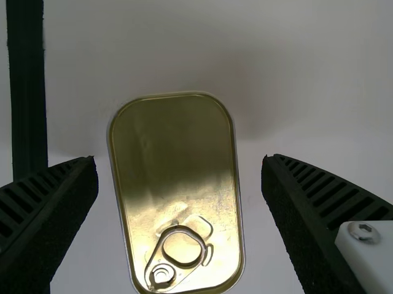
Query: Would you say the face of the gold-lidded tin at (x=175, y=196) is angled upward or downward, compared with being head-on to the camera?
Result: Down.
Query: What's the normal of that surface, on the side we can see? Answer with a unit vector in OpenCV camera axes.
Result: (0.10, 0.15, -0.98)
